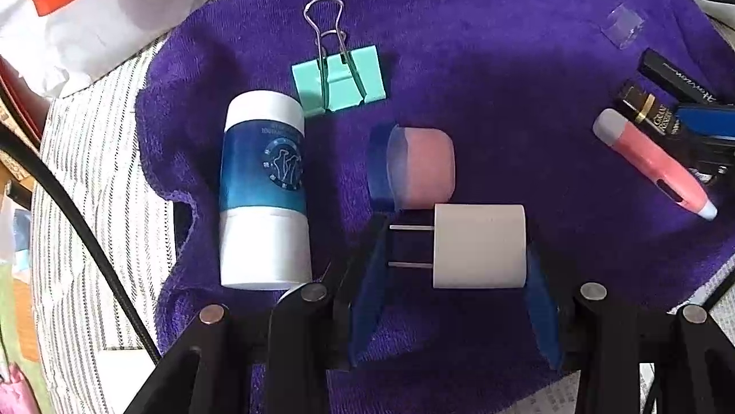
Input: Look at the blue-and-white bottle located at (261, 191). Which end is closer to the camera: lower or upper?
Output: lower
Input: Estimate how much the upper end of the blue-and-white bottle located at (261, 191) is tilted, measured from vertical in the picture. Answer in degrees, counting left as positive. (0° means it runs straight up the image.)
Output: 3
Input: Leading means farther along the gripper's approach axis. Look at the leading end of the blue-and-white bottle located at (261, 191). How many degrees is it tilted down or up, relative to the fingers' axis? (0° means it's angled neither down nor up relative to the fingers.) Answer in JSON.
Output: {"direction": "up", "degrees": 49}
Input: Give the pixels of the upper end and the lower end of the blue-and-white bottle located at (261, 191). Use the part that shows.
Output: (262, 90) and (271, 291)
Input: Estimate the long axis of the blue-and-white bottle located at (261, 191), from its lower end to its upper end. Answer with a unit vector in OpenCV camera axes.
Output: (-0.15, -0.95, 0.28)
